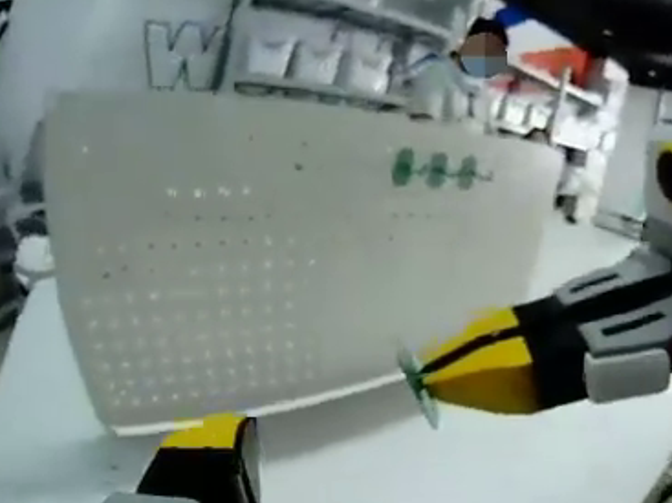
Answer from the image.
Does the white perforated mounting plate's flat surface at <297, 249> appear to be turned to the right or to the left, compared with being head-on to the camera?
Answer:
right
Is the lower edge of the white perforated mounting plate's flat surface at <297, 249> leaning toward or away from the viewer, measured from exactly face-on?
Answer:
away
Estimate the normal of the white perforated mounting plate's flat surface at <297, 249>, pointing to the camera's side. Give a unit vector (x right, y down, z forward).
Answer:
[0.40, 0.36, -0.84]
